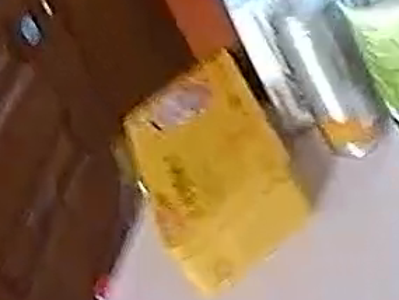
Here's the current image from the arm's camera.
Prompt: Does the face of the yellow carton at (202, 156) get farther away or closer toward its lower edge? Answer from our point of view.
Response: Closer.

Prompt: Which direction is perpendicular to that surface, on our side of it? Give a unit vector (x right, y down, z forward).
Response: x=-0.51, y=-0.69, z=-0.52

